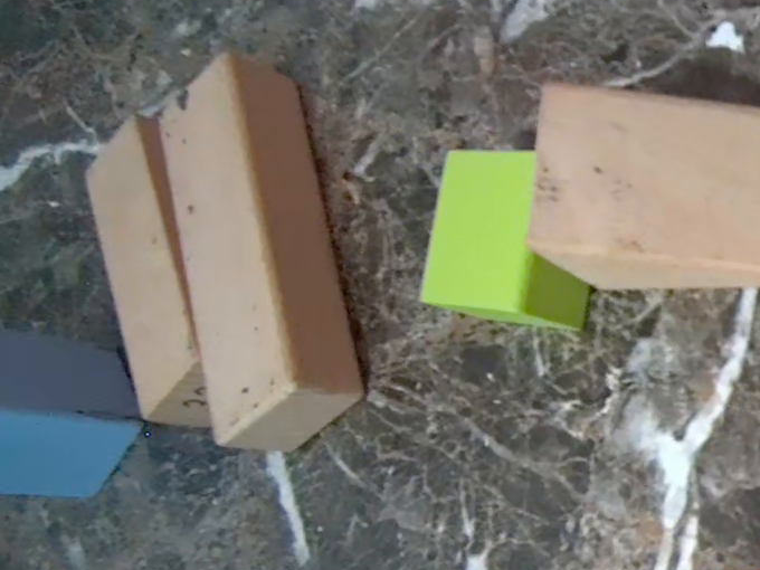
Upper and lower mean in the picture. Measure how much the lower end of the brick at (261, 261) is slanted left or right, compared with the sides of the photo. 10 deg right
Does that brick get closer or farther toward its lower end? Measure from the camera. closer
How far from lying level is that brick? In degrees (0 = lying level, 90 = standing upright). 0 deg
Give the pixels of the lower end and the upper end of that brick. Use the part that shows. (294, 449) and (224, 54)
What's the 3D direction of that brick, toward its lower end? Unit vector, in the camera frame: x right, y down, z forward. x=0.09, y=0.85, z=-0.52
